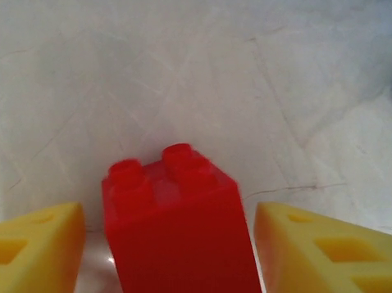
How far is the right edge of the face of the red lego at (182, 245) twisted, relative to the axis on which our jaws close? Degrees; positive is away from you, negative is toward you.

7

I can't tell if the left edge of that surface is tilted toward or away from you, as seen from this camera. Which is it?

Toward

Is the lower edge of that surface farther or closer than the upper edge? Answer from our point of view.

Farther

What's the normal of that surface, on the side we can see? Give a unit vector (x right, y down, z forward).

x=0.21, y=0.25, z=-0.95

